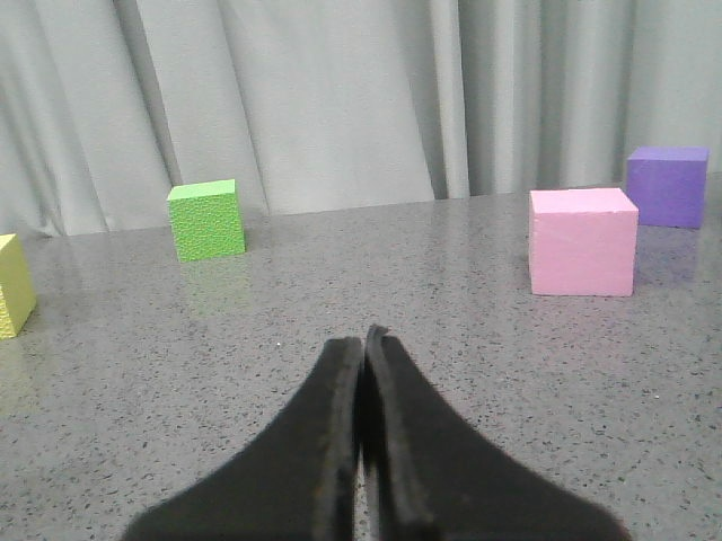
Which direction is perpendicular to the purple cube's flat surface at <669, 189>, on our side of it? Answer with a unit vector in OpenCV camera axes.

x=-0.55, y=0.37, z=-0.75

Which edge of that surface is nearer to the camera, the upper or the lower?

the upper edge

